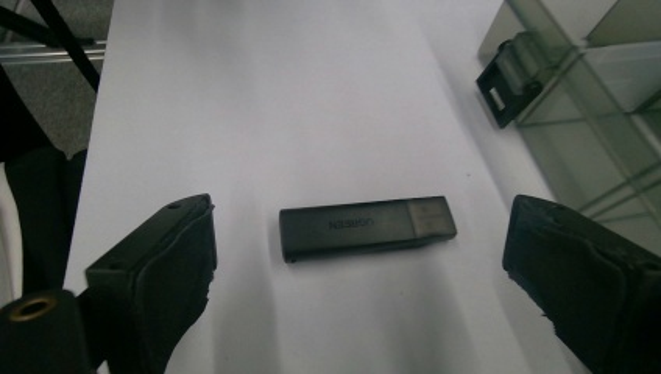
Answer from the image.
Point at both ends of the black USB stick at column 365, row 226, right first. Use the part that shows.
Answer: column 454, row 216 and column 280, row 236
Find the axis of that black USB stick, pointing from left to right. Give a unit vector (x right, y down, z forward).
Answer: [0.99, -0.09, 0.15]
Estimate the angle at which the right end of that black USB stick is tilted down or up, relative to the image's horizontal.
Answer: Up by 6 degrees
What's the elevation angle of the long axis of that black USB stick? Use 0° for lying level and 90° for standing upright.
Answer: 1 degree
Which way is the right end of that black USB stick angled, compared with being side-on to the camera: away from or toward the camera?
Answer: Away from the camera
